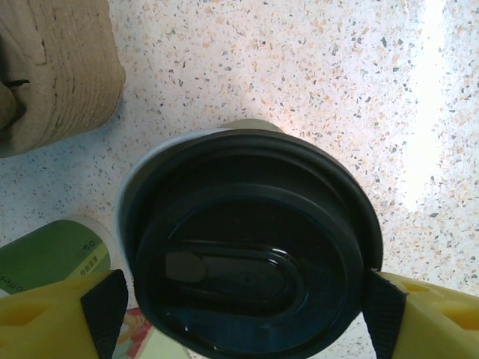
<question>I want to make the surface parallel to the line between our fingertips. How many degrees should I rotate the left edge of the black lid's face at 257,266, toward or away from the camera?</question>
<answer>turn it 3 deg toward the camera</answer>
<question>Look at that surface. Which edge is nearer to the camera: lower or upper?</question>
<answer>upper</answer>
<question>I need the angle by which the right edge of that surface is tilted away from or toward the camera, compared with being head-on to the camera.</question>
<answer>2 deg toward</answer>
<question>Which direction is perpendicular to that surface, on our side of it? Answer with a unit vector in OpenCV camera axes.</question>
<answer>[-0.08, 0.35, -0.93]</answer>
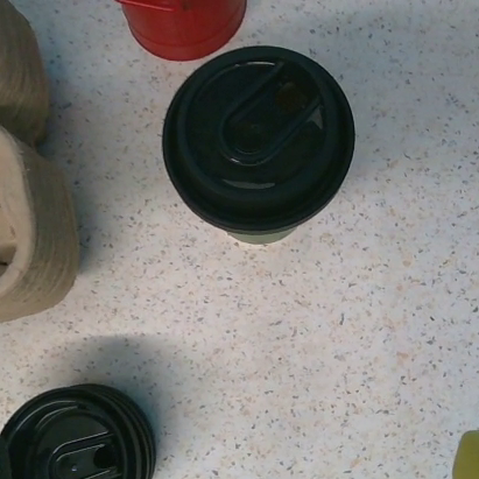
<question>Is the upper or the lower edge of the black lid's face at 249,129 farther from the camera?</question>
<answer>upper</answer>
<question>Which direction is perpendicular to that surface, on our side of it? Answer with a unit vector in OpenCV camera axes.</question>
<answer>[-0.06, -0.17, -0.98]</answer>
